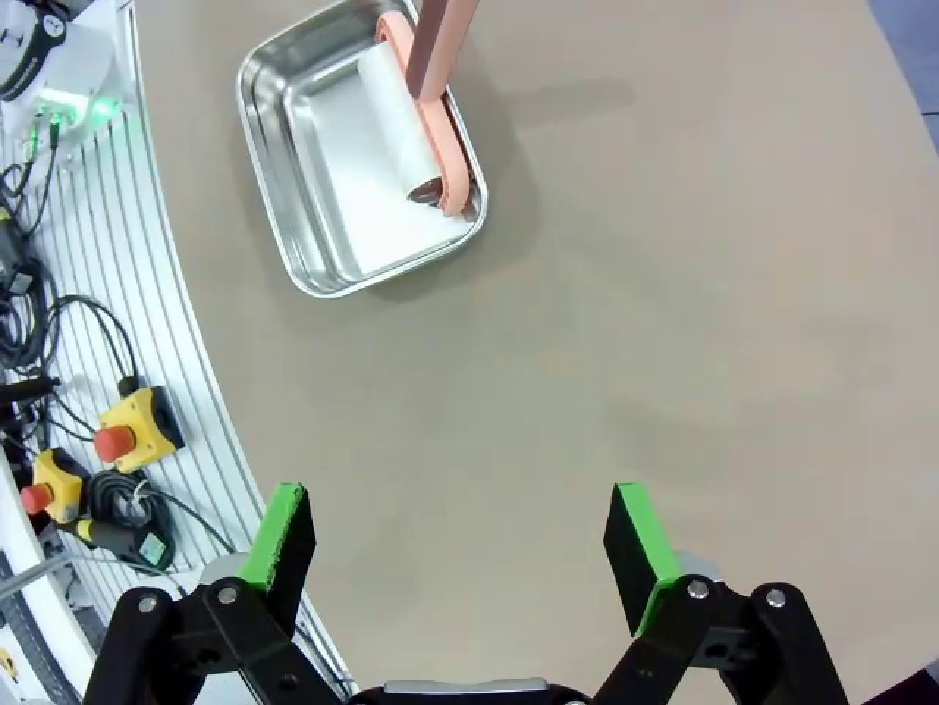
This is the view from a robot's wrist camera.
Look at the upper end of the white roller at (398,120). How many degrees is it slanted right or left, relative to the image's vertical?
22 degrees left
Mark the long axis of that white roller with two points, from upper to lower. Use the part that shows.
(369,47) and (427,194)
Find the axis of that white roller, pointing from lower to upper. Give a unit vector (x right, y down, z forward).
(-0.36, -0.93, -0.05)
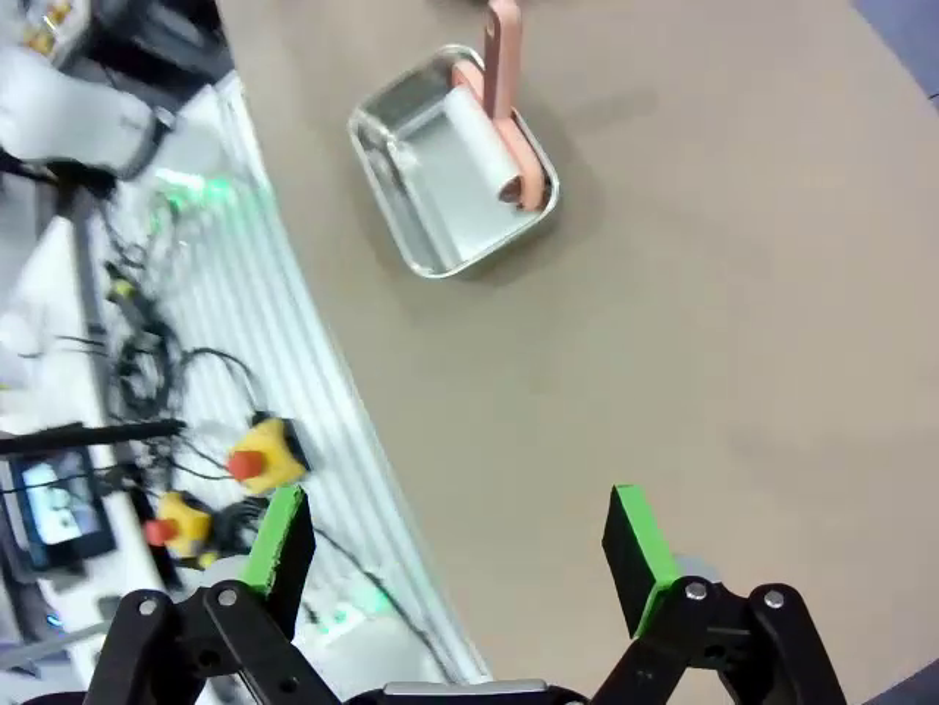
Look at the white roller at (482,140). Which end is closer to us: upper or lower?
lower
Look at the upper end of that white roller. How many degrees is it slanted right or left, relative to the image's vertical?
31 degrees left
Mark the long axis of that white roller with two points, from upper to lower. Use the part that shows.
(451,90) and (511,191)
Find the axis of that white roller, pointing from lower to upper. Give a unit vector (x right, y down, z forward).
(-0.43, -0.89, 0.16)
